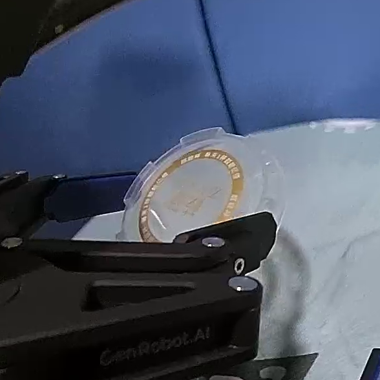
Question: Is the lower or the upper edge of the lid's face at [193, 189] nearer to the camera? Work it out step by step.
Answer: Normal (right, down, forward): (-0.48, -0.55, -0.68)
Result: Lower.

